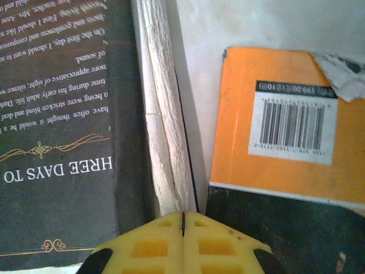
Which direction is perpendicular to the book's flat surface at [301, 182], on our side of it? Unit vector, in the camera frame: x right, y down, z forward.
(-0.15, -0.07, -0.99)
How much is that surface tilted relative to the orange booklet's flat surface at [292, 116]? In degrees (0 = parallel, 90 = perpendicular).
0°
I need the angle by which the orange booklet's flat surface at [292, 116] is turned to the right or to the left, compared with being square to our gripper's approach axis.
10° to the left
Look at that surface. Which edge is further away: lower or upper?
the upper edge
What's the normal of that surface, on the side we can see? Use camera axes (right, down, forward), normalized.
(-0.15, -0.07, -0.99)
